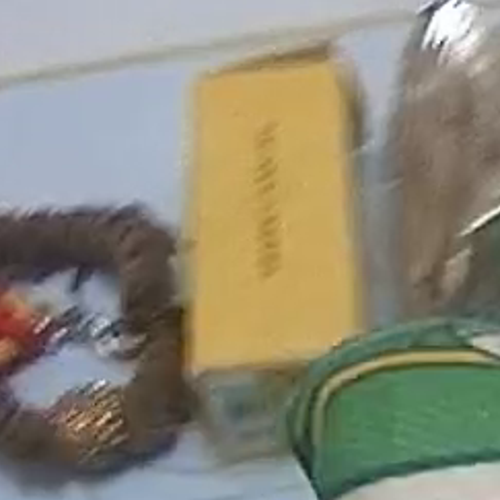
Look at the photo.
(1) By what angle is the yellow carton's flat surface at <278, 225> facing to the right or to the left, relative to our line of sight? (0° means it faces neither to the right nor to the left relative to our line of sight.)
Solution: 9 degrees left
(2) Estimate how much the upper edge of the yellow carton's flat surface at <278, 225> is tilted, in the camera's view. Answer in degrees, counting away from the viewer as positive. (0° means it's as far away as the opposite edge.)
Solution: 38
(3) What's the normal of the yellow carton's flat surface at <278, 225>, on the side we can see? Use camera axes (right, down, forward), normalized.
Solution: x=-0.14, y=-0.59, z=-0.79
